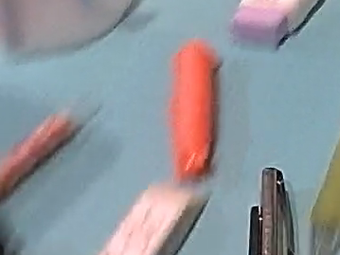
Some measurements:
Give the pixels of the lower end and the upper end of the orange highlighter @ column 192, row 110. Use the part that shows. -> column 191, row 180 and column 195, row 40
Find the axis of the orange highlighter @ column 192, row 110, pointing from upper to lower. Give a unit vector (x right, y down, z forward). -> [-0.03, 0.69, -0.72]
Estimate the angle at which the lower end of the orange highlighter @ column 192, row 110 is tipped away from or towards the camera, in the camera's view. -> 49° towards the camera.
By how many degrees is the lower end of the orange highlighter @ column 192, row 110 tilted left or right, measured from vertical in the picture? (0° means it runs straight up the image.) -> 2° left.
